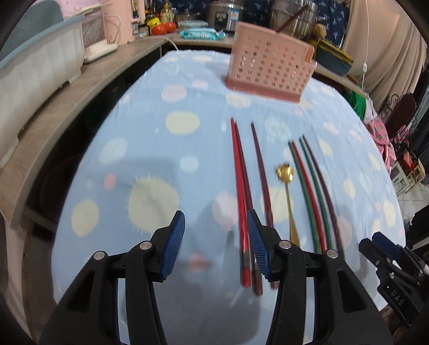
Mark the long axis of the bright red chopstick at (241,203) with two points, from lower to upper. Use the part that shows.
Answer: (245,287) and (232,117)
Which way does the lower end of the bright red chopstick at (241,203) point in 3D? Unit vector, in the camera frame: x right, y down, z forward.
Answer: (0.01, 0.85, -0.53)
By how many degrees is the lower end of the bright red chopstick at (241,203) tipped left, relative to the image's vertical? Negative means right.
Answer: -5
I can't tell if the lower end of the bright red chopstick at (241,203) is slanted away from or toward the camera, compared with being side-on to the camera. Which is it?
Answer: Toward.
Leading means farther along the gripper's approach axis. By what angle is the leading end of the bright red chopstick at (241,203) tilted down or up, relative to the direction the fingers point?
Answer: Up by 42 degrees.
